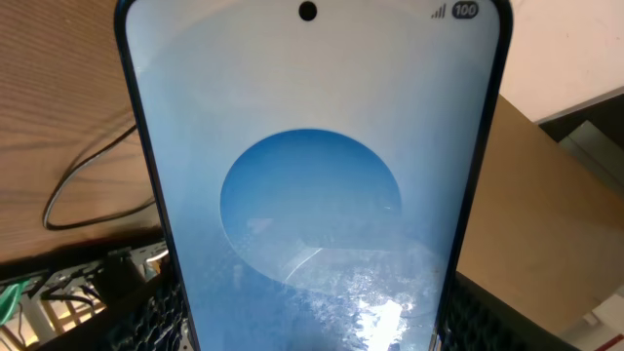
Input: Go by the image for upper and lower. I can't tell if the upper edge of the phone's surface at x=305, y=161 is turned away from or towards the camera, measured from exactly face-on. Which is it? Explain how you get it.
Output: Normal (right, down, forward): (-0.05, 0.39, -0.92)
Result: Towards the camera
